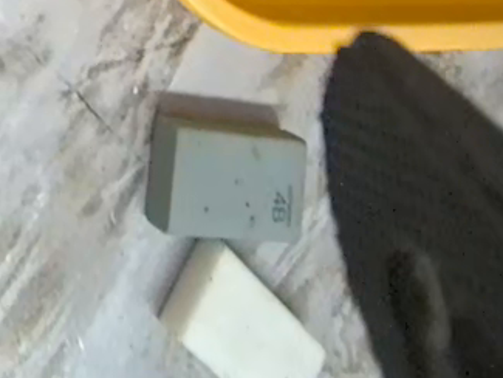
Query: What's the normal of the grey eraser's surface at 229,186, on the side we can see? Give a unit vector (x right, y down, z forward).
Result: x=0.64, y=0.31, z=-0.71
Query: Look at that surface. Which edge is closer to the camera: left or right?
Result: Left
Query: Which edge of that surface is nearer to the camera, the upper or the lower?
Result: Upper
